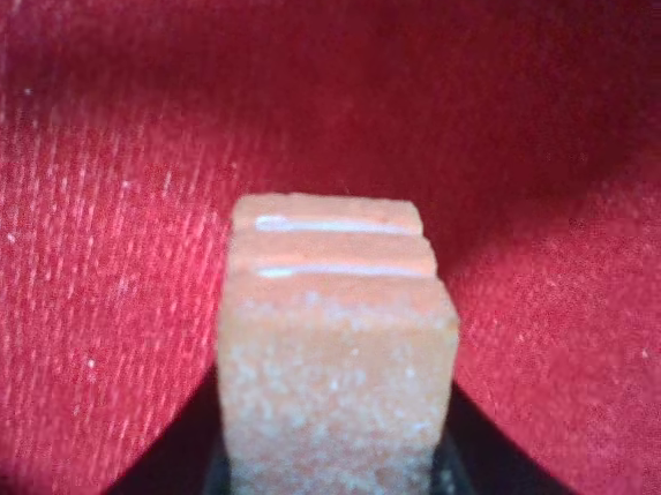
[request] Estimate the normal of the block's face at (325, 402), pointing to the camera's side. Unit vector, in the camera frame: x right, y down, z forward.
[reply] (0.07, 0.45, -0.89)
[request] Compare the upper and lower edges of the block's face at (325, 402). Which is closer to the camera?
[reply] Upper
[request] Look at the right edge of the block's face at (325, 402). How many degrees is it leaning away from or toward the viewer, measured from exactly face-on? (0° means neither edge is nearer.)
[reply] Away by 4 degrees
